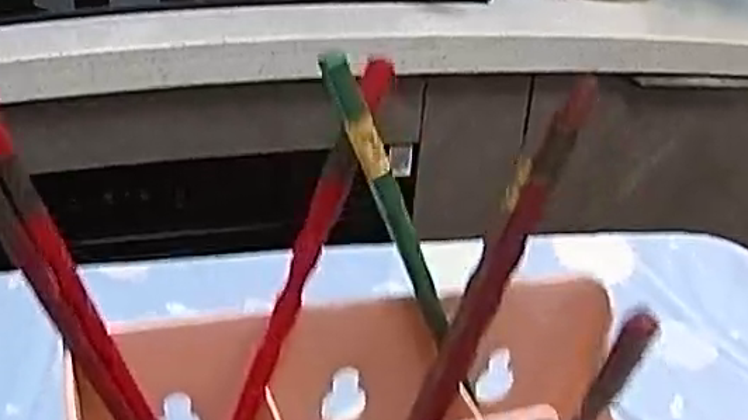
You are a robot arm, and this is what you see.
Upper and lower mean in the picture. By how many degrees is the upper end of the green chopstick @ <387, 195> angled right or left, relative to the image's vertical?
22° left

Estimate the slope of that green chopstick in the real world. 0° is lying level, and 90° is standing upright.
65°

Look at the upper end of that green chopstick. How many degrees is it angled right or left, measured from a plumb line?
24° left

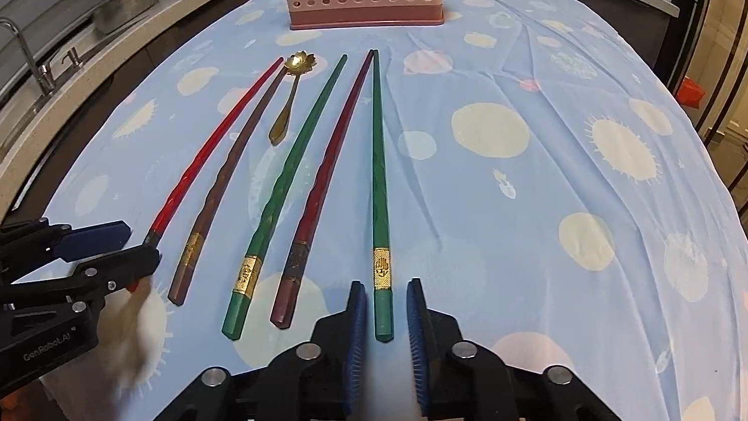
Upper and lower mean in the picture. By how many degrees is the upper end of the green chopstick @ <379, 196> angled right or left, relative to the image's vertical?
2° left

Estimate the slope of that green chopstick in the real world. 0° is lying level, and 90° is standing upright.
1°

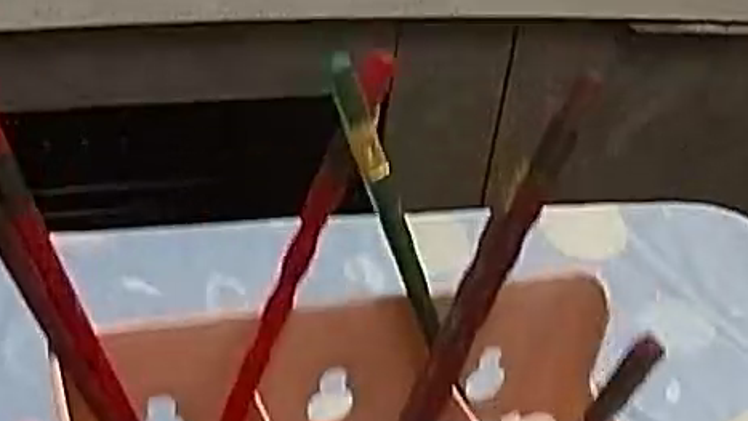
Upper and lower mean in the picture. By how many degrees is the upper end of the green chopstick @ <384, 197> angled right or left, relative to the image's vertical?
19° left

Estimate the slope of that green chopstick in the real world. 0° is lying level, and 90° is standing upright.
65°

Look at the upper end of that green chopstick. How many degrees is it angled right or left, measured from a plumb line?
22° left

